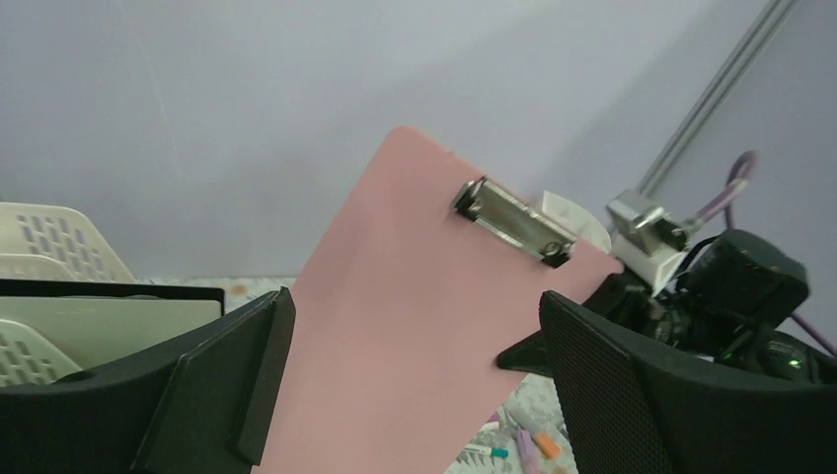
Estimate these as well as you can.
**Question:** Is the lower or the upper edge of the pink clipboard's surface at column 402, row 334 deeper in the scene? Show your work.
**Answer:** Normal (right, down, forward): x=0.17, y=0.41, z=-0.90
Result: The lower edge

